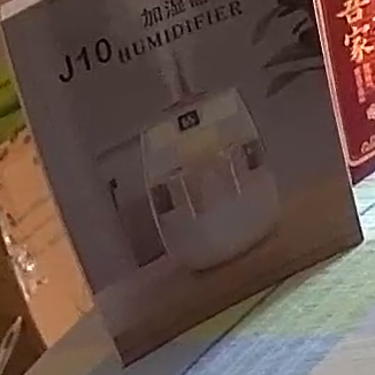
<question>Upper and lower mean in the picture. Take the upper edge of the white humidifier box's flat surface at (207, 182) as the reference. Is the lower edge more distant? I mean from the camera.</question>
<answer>Yes</answer>
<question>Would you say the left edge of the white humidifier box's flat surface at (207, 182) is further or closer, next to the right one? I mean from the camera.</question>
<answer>Closer</answer>
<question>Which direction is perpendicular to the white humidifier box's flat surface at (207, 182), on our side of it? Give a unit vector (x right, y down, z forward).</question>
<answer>x=0.19, y=0.19, z=-0.96</answer>
